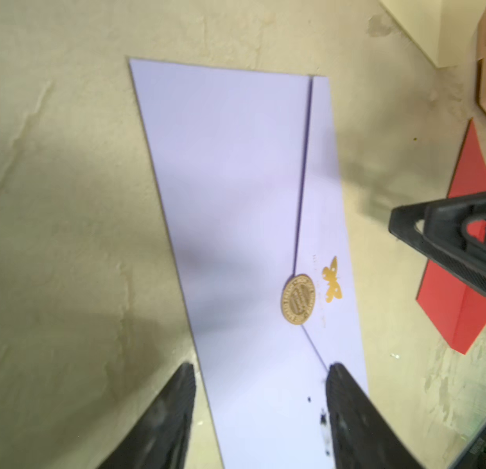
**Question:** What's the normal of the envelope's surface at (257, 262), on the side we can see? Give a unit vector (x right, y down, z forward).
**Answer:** x=0.53, y=0.05, z=-0.85

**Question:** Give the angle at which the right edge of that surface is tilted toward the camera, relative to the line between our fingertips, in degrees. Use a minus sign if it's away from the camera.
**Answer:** -37

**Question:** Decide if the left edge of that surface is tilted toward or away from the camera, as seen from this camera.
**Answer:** toward the camera

